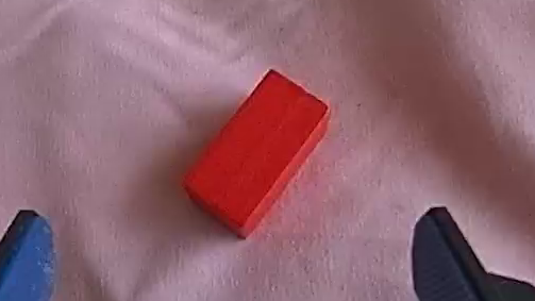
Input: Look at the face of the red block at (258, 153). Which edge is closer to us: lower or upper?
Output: lower
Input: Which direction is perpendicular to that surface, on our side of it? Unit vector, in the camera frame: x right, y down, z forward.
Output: [-0.05, -0.26, -0.96]
